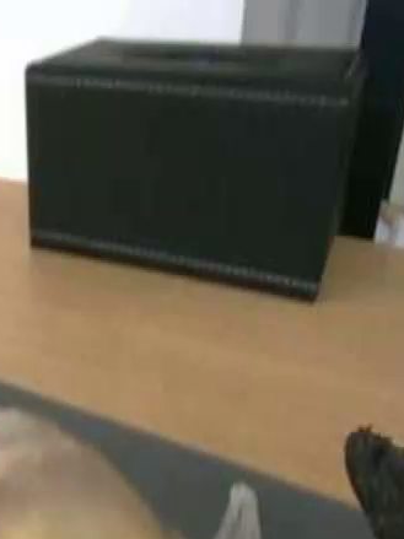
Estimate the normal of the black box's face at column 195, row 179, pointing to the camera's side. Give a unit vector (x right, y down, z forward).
(-0.27, 0.31, -0.91)
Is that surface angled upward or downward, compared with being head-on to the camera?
Downward
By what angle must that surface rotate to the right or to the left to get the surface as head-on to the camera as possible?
Turn it to the right by 17 degrees
